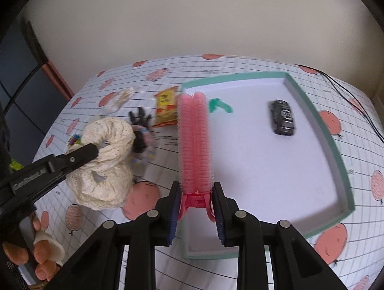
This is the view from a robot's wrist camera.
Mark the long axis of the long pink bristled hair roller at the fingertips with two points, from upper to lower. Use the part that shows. column 191, row 92 and column 198, row 218
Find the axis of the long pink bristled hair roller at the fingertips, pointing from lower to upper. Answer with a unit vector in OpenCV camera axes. x=-0.05, y=-0.99, z=0.13
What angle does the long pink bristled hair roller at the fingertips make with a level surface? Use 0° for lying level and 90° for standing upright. 25°
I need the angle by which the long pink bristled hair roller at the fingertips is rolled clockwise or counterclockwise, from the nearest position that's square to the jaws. 3° CCW
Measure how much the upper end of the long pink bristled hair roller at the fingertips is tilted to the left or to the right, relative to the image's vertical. 3° left
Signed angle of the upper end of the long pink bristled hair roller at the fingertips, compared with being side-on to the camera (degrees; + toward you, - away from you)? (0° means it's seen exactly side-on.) -4
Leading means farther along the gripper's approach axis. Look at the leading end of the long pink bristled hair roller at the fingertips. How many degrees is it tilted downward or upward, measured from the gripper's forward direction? 69° up
